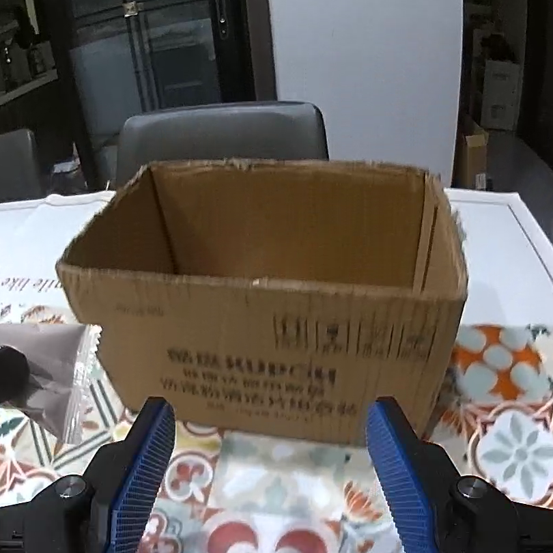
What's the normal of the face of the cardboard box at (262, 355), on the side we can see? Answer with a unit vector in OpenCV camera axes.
(-0.20, 0.63, -0.75)
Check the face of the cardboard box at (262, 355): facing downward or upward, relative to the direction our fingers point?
downward
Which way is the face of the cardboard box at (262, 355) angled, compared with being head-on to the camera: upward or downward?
downward
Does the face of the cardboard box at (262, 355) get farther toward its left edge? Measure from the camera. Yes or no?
yes
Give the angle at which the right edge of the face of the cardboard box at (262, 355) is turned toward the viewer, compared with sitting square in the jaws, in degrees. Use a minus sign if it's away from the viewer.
12
